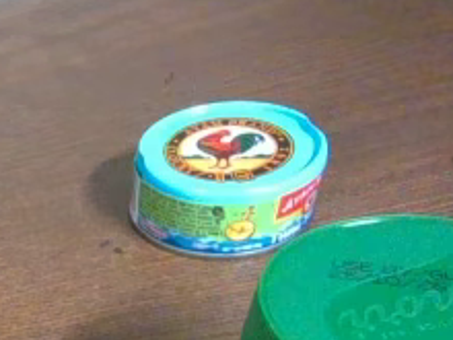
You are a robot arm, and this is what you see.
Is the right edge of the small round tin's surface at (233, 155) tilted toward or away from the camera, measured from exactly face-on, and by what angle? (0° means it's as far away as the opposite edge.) 9° away from the camera
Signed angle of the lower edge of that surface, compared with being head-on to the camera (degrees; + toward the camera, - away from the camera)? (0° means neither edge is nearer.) 53
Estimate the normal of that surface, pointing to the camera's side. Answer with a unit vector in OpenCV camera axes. x=0.09, y=-0.78, z=-0.61
